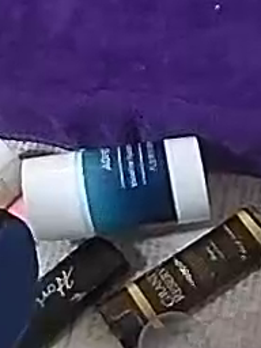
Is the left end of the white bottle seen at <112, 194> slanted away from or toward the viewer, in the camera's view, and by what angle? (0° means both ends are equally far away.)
5° away
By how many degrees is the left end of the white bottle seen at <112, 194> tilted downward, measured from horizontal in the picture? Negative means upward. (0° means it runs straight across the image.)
6
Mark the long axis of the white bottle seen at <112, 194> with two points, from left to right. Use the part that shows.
<16, 203> and <208, 184>
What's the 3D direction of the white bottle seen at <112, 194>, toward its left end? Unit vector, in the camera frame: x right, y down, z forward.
[-0.99, 0.11, 0.06]
